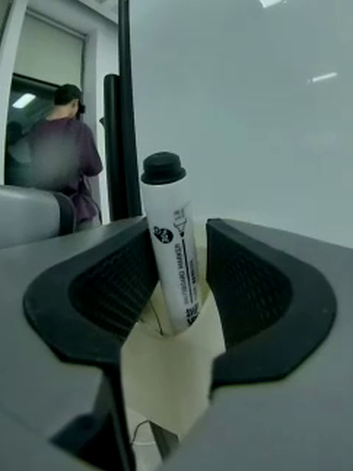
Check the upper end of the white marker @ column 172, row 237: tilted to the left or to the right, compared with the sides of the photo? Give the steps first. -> Ends: upper column 160, row 152; lower column 188, row 330
Result: Left
